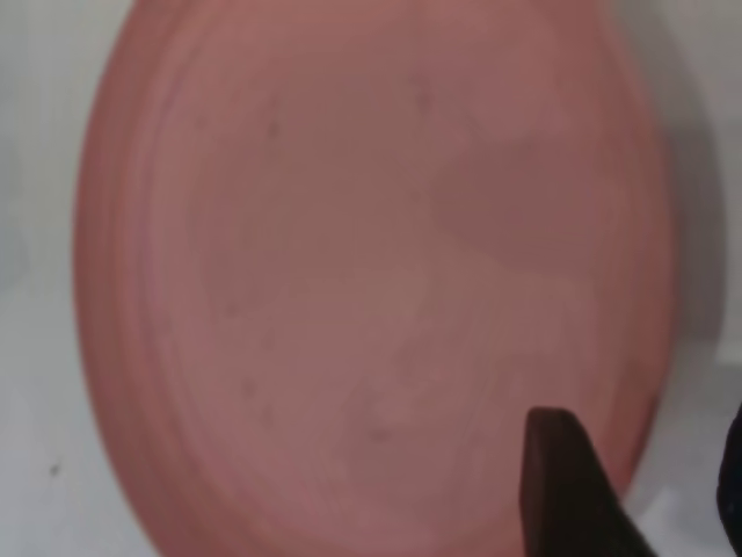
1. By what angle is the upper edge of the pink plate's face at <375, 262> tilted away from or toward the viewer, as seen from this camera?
2 deg toward the viewer
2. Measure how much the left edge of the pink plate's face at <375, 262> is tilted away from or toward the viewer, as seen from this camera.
37 deg away from the viewer
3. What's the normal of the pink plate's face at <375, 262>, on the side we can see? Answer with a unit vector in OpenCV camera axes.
[-0.61, 0.05, -0.79]
